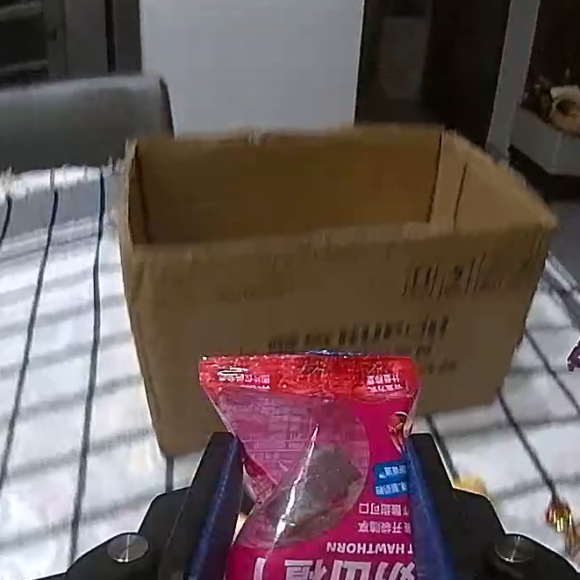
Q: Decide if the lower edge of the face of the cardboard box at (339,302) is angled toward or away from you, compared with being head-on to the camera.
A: away from me
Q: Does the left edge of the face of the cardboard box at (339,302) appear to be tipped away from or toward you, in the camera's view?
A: toward me
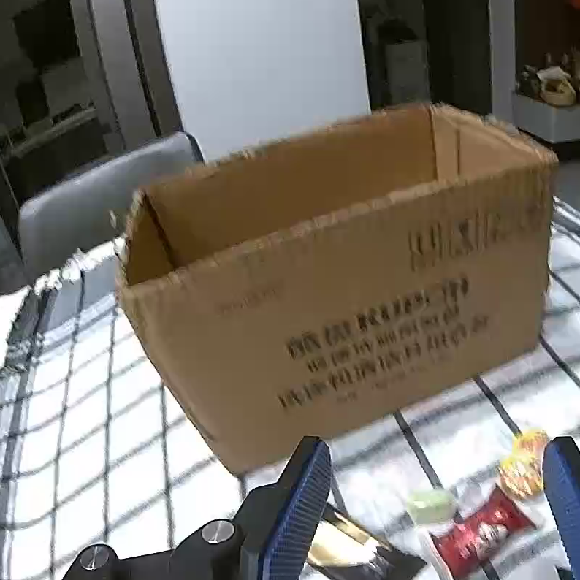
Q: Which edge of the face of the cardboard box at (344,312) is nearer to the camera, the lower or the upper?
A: the upper edge
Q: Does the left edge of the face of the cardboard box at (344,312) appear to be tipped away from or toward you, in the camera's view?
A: toward me
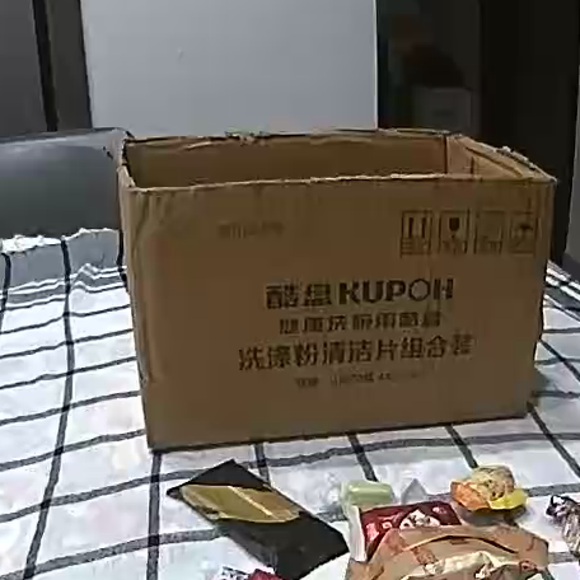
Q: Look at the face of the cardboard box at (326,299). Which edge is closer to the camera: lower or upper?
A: the upper edge
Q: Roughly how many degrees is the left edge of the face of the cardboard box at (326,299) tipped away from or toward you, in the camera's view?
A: toward me by 15 degrees
